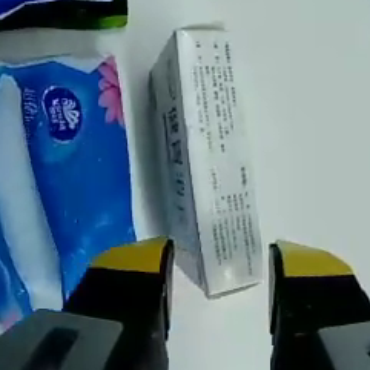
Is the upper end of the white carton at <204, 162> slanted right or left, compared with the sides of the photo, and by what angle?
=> left by 8°
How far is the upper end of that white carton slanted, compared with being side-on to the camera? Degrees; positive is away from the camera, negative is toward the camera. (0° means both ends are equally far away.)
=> -2
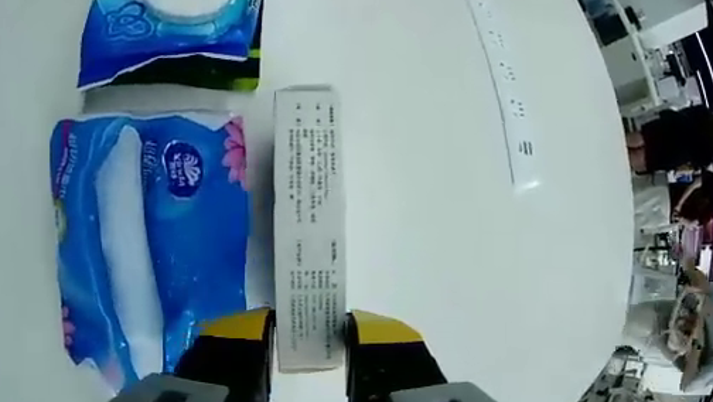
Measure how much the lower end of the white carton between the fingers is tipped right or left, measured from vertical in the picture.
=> 0°
